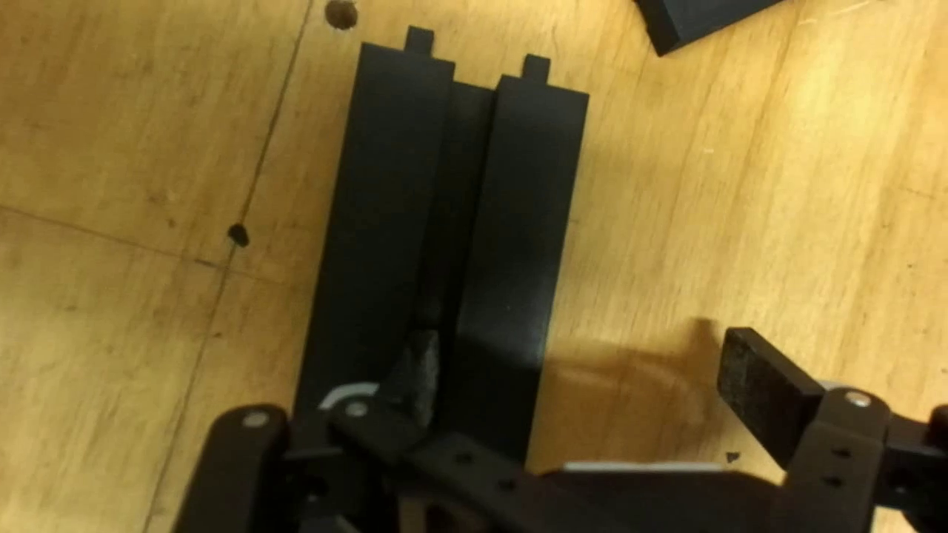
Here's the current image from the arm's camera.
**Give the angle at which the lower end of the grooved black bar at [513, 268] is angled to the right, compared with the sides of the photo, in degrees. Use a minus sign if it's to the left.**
-10

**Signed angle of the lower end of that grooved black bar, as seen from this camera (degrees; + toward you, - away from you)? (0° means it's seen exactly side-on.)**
3

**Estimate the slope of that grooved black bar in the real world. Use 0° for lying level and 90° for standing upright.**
1 deg

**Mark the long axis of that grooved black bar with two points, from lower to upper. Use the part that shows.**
[480, 452] and [546, 81]

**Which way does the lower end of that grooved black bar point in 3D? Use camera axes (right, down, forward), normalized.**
(-0.18, 0.98, -0.03)

